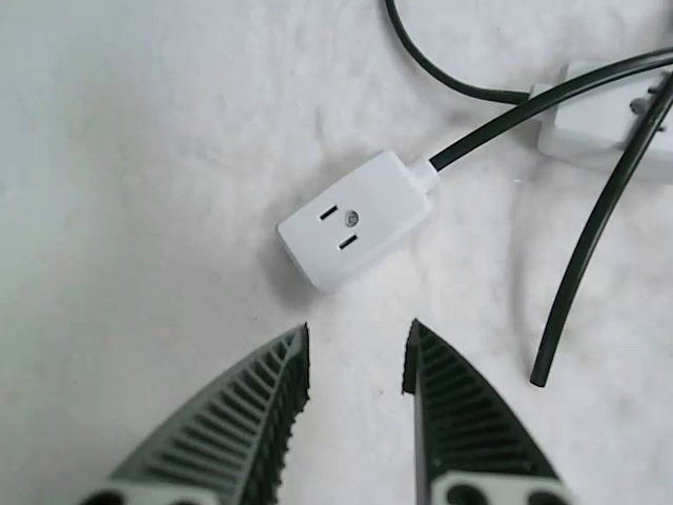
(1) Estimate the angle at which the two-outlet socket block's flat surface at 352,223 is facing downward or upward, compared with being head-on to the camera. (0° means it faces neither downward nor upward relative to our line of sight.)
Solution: 6° up
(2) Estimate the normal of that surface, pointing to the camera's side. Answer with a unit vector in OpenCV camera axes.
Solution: x=-0.13, y=-0.04, z=-0.99
